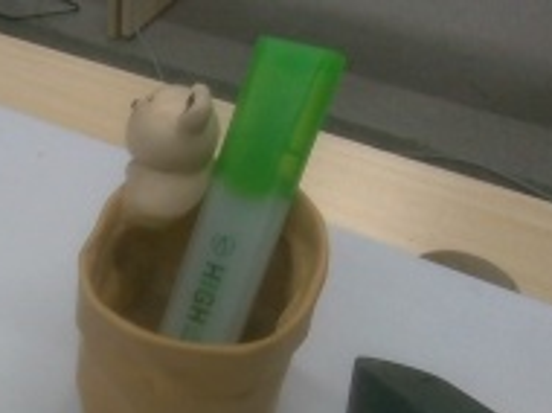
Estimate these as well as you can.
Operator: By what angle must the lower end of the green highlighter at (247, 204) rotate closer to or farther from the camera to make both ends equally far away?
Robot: turn it 5° closer to the camera
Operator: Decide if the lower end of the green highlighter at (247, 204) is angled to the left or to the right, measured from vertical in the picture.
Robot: to the left
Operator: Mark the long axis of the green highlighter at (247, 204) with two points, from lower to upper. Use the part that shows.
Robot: (194, 344) and (307, 45)
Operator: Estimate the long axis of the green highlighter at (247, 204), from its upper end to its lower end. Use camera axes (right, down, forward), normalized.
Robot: [-0.34, 0.94, 0.08]
